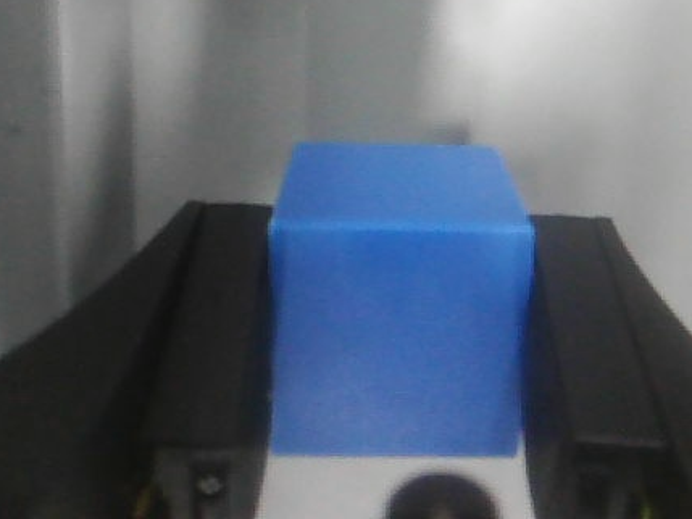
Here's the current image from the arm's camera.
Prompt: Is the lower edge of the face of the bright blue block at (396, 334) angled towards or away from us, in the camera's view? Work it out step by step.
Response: Normal (right, down, forward): (-0.02, 0.46, -0.89)
Result: Away from us.

